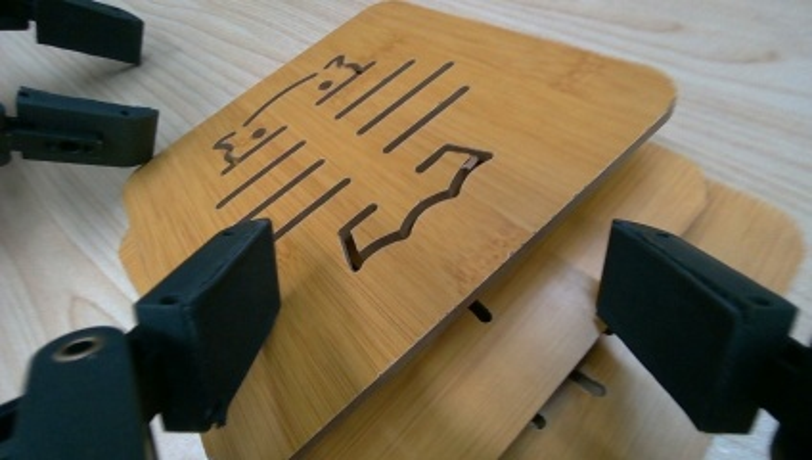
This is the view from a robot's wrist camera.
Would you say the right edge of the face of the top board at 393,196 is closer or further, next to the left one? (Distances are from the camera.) Closer.
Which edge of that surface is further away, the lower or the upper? The upper edge.
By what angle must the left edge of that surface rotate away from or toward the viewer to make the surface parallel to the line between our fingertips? Turn it toward the viewer by 15 degrees.
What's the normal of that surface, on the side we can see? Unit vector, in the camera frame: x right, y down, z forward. [-0.25, -0.54, -0.81]
